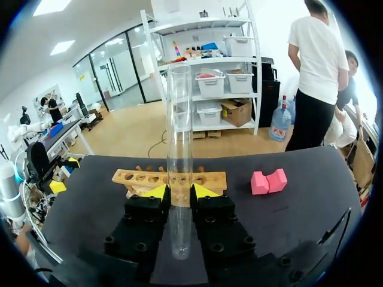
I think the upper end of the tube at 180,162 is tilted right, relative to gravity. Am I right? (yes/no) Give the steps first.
Ends: upper 180,63; lower 181,259
Axis, lower to upper (right, down, forward): (-0.01, -1.00, 0.00)
Up: (-0.13, -0.77, -0.63)
Result: Yes.
